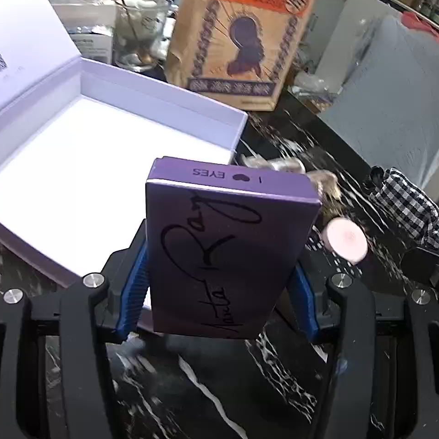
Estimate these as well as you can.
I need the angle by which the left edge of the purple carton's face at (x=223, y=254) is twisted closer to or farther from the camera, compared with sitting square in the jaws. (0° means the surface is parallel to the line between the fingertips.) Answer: farther from the camera by 3 degrees
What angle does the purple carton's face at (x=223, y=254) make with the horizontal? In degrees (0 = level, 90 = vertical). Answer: 72 degrees
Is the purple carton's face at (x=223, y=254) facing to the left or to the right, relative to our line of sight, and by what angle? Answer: to the left by 1 degree
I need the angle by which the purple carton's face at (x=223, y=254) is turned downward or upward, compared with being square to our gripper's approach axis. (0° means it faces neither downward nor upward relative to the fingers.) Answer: downward by 11 degrees
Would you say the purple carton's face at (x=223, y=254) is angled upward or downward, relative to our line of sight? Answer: downward
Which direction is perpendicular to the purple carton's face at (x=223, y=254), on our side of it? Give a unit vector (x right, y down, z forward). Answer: (-0.03, 0.64, -0.77)
